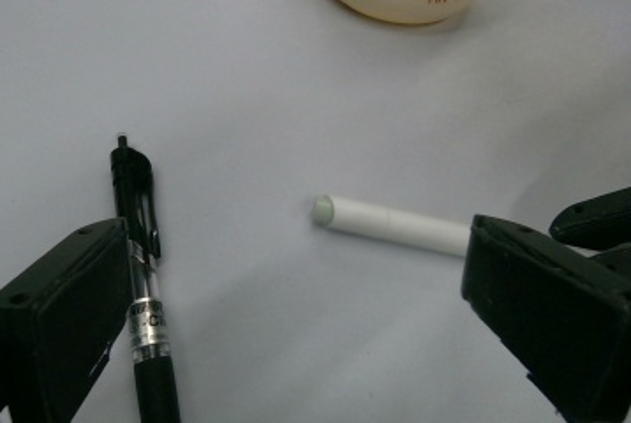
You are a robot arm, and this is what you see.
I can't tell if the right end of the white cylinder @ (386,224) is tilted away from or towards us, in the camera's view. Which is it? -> Away
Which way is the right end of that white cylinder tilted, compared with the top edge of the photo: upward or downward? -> Down
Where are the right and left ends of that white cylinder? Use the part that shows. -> (468,241) and (313,209)
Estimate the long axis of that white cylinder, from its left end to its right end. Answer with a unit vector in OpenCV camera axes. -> x=0.97, y=0.20, z=0.09
